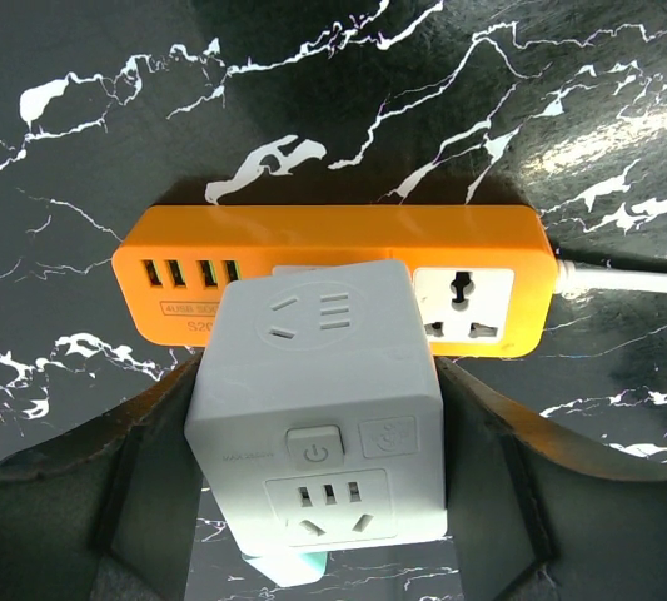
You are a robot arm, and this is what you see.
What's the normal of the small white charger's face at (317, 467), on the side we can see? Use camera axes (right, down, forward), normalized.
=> (-0.01, 0.50, -0.87)
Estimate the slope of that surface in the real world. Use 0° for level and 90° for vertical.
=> 9°
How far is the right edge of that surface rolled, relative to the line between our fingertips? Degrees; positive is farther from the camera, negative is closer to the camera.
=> -1
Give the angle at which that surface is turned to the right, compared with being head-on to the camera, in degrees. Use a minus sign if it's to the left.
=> -3
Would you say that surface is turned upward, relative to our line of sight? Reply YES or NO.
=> NO
